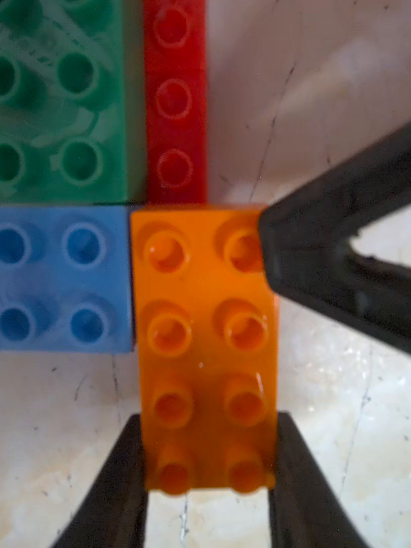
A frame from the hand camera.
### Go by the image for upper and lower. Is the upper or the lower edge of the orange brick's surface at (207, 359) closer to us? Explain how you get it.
Normal (right, down, forward): x=0.00, y=0.28, z=-0.96
Result: Upper.

